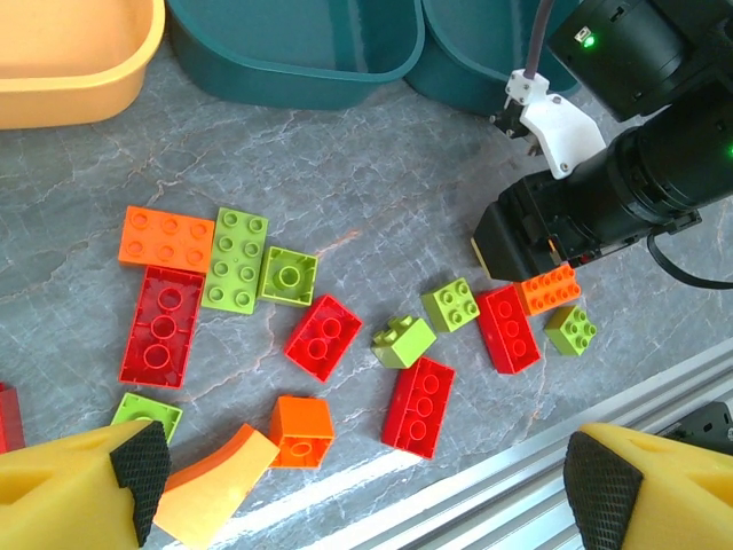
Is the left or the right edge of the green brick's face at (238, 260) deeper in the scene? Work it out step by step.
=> Normal (right, down, forward): x=0.44, y=-0.17, z=-0.88
Result: the right edge
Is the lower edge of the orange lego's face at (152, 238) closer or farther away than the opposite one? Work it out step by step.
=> Normal (right, down, forward): x=0.44, y=-0.17, z=-0.88
Result: closer
